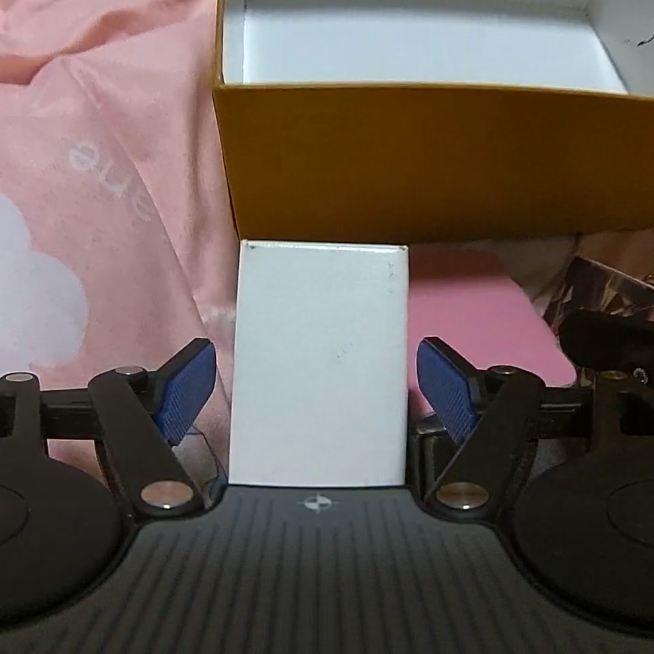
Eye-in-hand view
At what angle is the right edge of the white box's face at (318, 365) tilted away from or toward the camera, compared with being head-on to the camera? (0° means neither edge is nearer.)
0 degrees

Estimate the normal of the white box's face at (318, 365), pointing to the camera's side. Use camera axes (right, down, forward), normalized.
(0.02, -0.14, -0.99)

